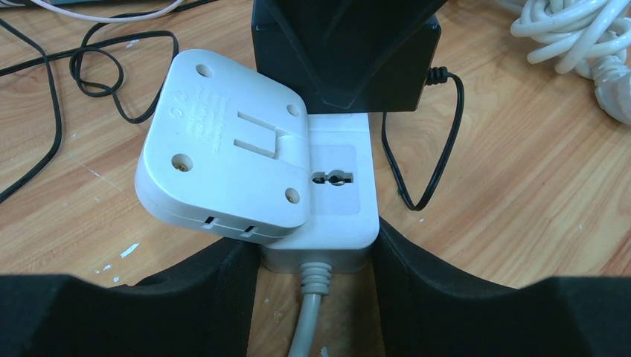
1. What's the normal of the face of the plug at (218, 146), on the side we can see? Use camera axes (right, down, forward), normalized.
[0.55, -0.48, -0.68]
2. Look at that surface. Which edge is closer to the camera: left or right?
Left
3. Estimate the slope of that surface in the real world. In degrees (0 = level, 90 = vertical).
33°
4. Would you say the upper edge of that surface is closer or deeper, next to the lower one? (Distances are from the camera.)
Deeper
